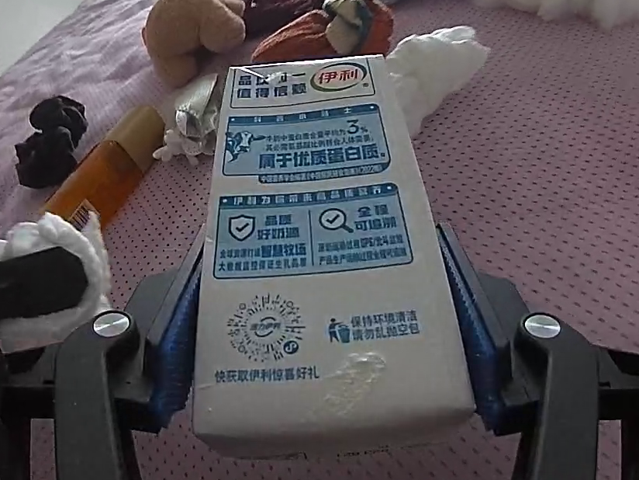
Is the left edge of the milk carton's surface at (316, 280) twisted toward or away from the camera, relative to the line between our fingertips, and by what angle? Away from the camera by 4°.
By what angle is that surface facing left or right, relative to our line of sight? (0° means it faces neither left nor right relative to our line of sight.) Left by 4°.
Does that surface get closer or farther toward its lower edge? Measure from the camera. Closer.
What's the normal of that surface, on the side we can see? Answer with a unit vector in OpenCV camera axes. x=-0.06, y=-0.57, z=-0.82
